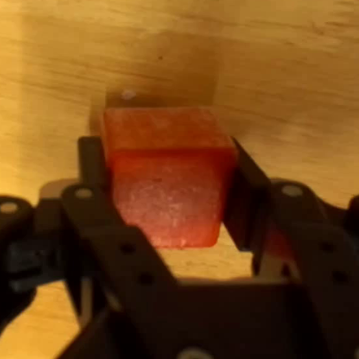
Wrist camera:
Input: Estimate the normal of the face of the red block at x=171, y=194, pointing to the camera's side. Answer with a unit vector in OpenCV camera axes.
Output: (0.22, 0.49, -0.84)
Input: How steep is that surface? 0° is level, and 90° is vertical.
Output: 13 deg.
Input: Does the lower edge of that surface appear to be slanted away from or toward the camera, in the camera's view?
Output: Away from the camera.
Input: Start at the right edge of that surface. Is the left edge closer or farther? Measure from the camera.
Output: Closer.
